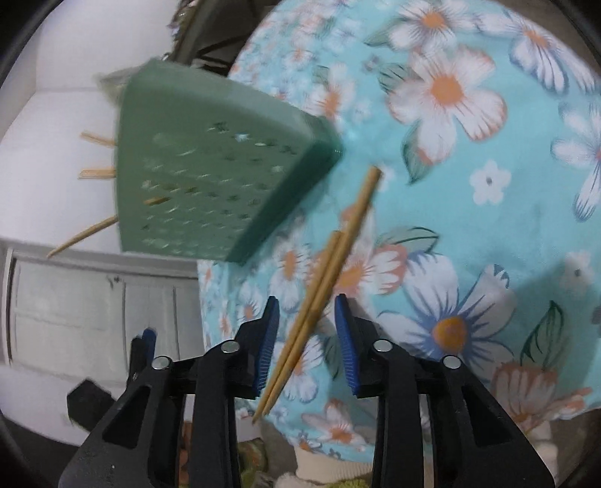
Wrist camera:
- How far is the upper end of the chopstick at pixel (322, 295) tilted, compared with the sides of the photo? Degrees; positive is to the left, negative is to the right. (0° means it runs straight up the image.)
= -24
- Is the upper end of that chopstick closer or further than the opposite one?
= Closer.
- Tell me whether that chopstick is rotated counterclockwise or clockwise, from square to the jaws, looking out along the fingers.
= CW.
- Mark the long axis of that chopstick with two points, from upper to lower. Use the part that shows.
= (376, 167) and (262, 418)
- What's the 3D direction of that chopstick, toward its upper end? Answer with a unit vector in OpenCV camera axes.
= [0.33, -0.90, -0.29]
